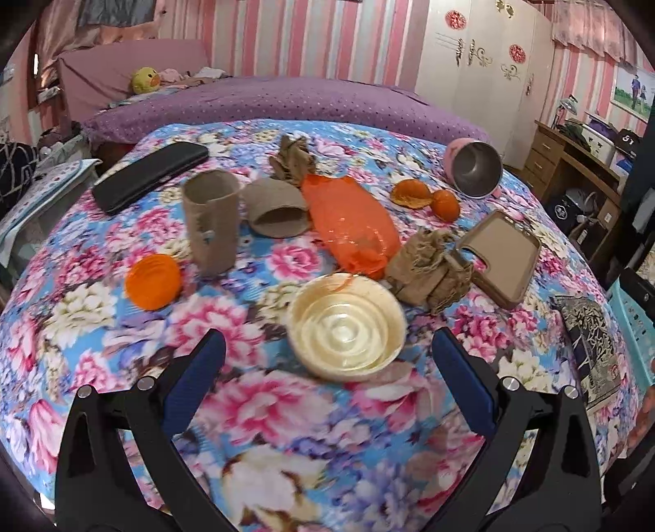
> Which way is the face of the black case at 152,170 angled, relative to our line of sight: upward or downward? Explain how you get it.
Normal (right, down, forward): x=0.18, y=-0.65, z=-0.74
Result: up
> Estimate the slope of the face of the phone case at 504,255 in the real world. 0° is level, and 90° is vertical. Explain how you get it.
Normal (right, down, forward): x=0.10, y=-0.69, z=-0.72
Up: x=0.10, y=-0.67, z=-0.73
Result: 2 deg
